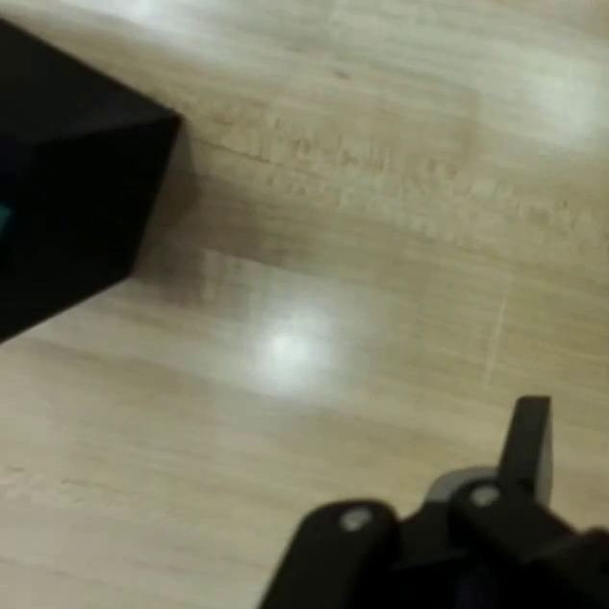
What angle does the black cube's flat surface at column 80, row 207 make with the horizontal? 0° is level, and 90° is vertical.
89°.
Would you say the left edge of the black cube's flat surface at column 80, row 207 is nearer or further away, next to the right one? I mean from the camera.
Nearer.
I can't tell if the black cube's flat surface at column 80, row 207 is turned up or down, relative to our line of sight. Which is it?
Down.
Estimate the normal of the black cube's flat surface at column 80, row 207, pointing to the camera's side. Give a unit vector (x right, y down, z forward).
(0.87, 0.46, -0.17)
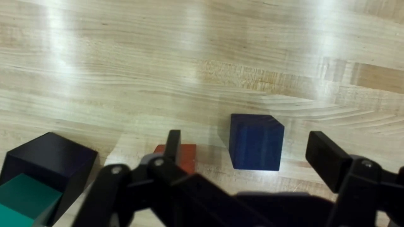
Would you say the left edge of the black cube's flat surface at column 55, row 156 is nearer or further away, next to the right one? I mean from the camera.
Nearer.
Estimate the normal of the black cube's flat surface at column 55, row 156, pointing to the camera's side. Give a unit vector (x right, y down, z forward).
(0.42, -0.88, -0.22)
